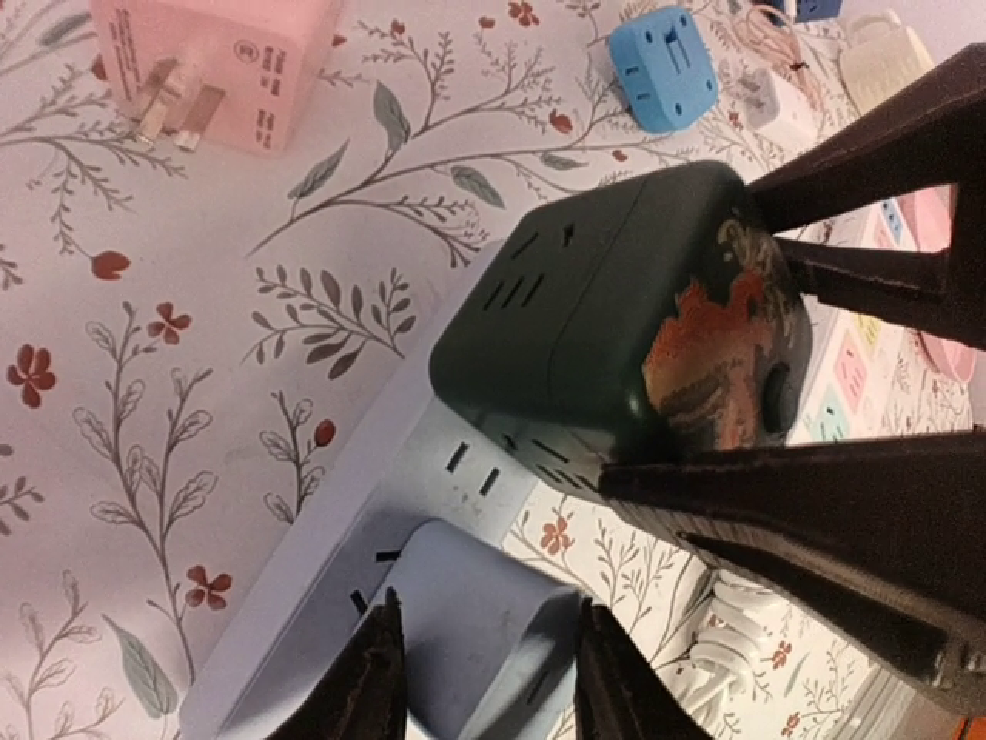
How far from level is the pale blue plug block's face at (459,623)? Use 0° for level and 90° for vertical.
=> 70°.
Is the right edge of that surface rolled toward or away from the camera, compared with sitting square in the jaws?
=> Toward.
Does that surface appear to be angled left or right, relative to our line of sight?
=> Left.
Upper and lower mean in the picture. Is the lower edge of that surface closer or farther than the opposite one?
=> Closer.
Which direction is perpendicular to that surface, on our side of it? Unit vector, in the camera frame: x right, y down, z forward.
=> x=-0.55, y=-0.60, z=-0.58
